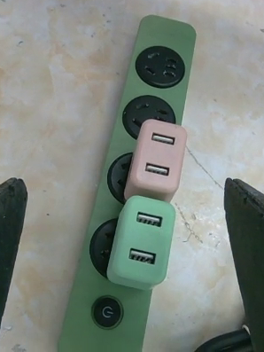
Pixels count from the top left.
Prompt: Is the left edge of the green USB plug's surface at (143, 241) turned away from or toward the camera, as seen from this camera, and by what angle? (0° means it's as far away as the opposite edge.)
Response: toward by 8 deg

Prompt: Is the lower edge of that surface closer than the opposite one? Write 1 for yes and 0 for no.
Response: 1

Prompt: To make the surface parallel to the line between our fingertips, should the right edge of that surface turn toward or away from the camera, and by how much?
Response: turn it toward the camera by 5 deg

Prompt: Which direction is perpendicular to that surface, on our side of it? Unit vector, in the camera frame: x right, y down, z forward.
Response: [0.11, -0.31, -0.94]

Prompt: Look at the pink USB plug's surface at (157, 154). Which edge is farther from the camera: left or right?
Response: right

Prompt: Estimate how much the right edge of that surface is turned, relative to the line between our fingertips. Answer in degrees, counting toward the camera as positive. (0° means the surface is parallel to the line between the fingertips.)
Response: -4

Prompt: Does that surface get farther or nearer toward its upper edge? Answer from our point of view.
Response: farther

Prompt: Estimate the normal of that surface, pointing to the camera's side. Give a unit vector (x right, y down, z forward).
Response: [0.10, -0.34, -0.94]

